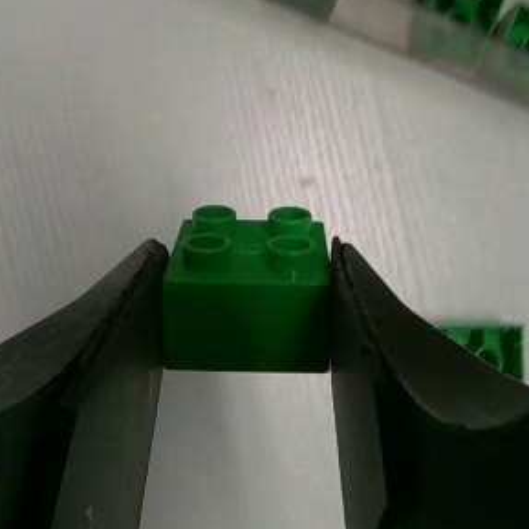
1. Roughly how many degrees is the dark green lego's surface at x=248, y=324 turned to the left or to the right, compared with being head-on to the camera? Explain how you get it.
Normal (right, down, forward): x=-0.03, y=0.42, z=-0.91
Result: 3° left
